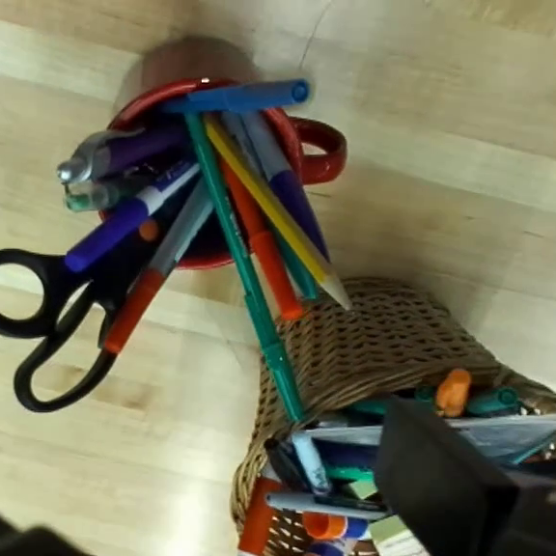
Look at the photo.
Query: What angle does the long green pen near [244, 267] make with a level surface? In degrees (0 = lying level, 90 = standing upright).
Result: 27 deg.
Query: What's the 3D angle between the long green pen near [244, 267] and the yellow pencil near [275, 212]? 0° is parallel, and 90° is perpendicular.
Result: 34 deg.
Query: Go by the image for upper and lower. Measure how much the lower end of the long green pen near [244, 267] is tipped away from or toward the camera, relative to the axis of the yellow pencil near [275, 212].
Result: Away by 31 deg.
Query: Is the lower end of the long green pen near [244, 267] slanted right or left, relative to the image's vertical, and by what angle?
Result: Right by 19 deg.
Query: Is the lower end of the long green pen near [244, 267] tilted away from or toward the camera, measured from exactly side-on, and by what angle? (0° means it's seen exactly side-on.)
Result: Away by 5 deg.
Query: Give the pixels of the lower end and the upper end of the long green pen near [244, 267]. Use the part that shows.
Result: [298, 421] and [189, 112]
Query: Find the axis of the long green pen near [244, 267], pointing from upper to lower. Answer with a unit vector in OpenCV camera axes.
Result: (0.32, 0.94, 0.11)
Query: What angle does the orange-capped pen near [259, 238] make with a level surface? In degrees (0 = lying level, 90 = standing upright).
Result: 54 deg.
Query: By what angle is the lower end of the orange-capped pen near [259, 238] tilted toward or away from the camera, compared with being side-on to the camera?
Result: Toward by 25 deg.
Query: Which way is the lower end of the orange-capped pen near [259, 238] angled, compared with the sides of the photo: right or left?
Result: Right.
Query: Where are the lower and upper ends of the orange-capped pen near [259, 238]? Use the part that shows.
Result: [296, 319] and [222, 156]
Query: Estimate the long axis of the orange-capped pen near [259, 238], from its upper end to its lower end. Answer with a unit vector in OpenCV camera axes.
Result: (0.38, 0.85, -0.36)
